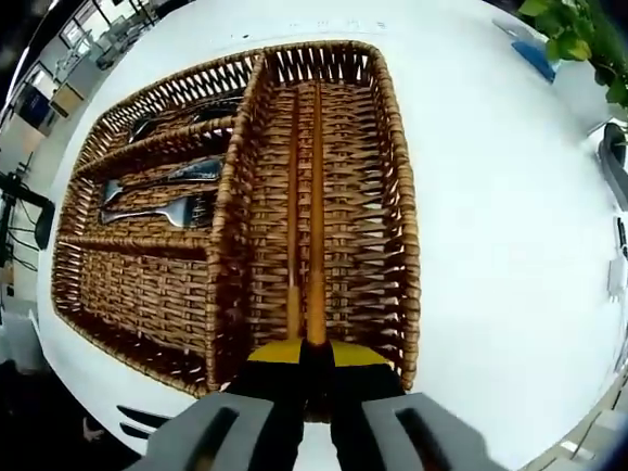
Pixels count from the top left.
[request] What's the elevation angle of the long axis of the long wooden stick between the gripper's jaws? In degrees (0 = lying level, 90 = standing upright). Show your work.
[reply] Ends: upper <317, 83>; lower <315, 345>
Axis, lower to upper (right, down, forward): (0.01, -0.92, 0.39)
Up: (-0.08, -0.23, -0.97)
Result: 9 degrees
